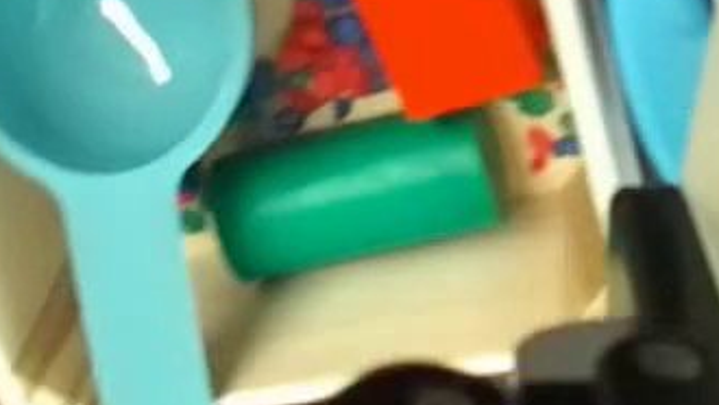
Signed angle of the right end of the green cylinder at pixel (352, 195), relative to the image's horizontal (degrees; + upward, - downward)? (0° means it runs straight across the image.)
12

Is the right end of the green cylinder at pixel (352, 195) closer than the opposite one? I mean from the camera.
yes

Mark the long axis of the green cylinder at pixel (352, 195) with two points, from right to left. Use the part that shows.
(494, 166) and (208, 225)

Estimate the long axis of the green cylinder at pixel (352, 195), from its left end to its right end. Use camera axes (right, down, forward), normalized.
[0.94, -0.19, -0.27]

